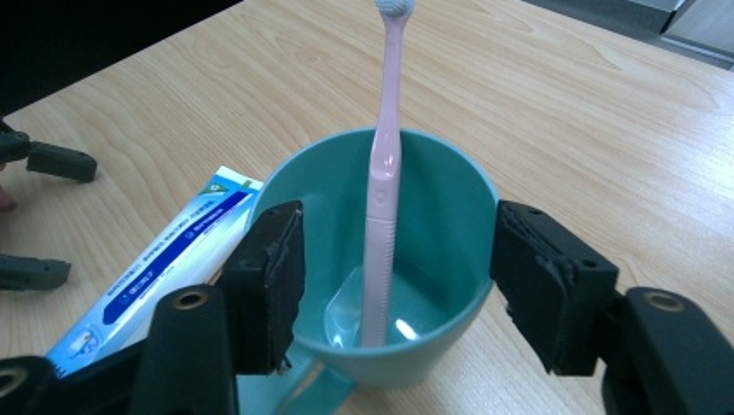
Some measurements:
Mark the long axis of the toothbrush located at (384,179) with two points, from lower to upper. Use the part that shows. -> (371,347) and (397,0)
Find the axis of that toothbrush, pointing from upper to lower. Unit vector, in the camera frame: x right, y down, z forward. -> [-0.06, 0.97, 0.24]
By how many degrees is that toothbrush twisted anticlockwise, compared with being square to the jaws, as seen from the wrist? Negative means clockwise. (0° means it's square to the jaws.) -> -3
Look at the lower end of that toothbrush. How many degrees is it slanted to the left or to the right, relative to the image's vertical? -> left by 4 deg
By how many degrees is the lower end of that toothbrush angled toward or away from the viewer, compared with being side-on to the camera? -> away by 12 deg
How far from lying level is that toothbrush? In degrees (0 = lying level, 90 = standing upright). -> 48 deg
